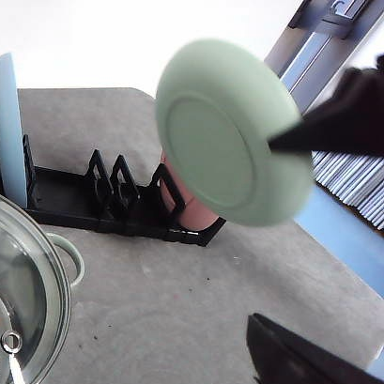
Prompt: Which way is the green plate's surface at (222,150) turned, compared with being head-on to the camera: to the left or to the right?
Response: left

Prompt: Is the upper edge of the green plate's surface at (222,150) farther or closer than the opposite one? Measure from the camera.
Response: closer

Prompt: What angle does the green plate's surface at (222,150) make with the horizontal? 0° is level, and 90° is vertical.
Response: 60 deg

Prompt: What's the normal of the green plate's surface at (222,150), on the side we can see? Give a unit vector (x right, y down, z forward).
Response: x=-0.73, y=0.49, z=-0.48

